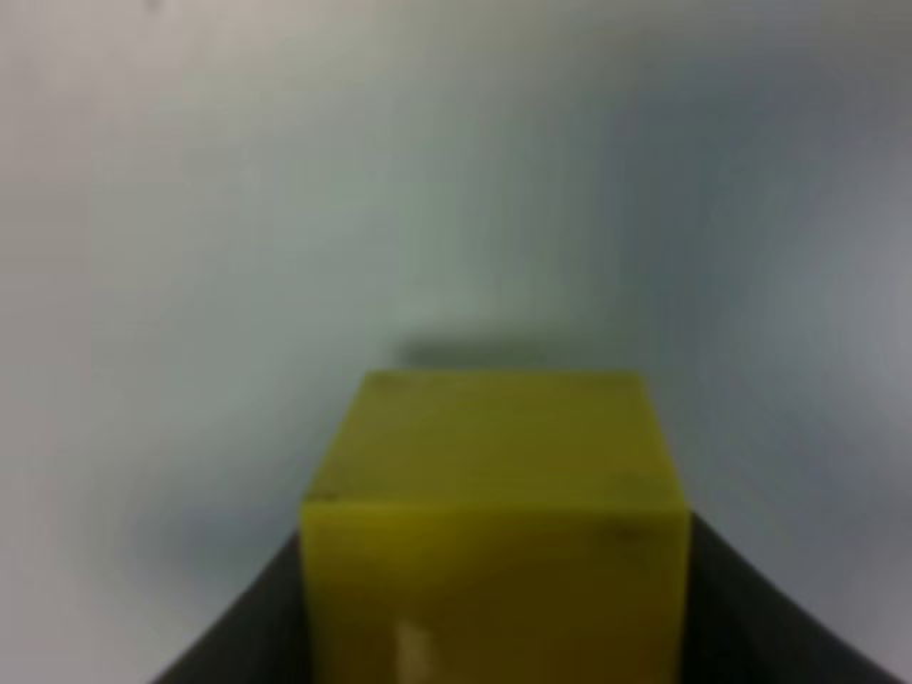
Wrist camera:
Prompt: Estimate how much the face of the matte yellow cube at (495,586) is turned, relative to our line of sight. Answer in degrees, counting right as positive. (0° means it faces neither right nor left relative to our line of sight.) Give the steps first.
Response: Normal (right, down, forward): [-0.05, 0.24, -0.97]
Result: -1

